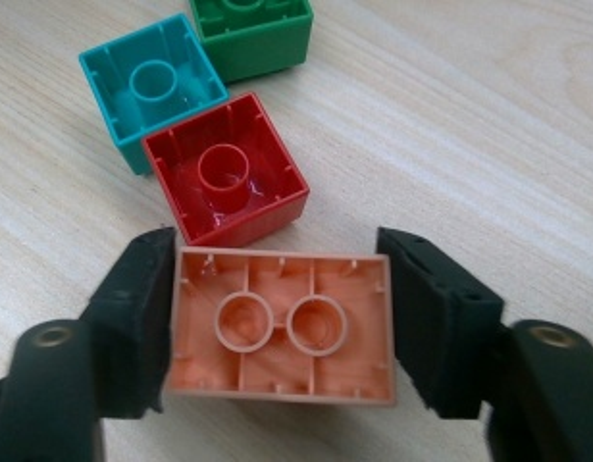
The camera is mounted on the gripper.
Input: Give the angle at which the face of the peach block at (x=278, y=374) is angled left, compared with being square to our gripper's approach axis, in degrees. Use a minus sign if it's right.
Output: 2
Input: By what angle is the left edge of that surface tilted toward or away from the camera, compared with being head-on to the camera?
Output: toward by 4 degrees
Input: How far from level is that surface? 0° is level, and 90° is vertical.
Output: 2 degrees
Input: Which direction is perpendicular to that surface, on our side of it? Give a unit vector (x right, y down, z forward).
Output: [0.11, -0.33, -0.94]
